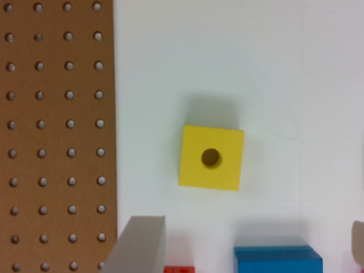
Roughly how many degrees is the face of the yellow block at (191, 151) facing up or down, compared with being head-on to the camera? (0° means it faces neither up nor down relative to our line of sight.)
down by 2 deg

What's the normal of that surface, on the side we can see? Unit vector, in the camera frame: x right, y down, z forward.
x=-0.01, y=-0.01, z=-1.00

